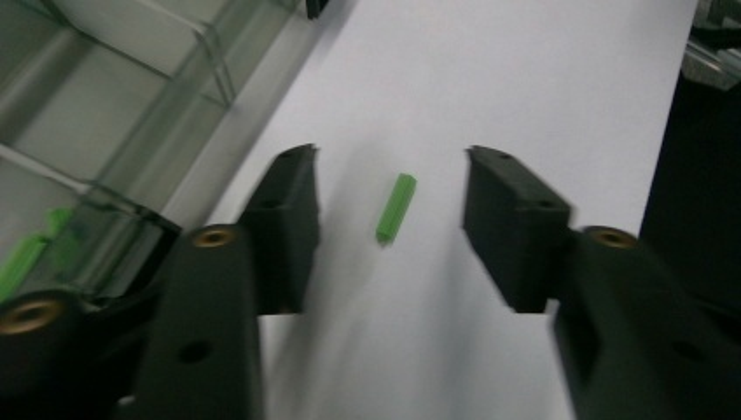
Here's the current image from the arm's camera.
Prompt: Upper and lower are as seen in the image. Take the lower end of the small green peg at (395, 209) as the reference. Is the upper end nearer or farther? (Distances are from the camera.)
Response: Farther

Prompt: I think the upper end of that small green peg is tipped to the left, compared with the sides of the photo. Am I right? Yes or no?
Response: No

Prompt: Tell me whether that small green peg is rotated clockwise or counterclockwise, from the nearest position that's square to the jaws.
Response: Clockwise

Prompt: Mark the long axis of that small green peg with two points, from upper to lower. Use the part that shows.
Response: (410, 175) and (380, 244)

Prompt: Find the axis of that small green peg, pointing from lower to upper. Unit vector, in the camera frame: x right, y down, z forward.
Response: x=0.40, y=-0.89, z=0.21

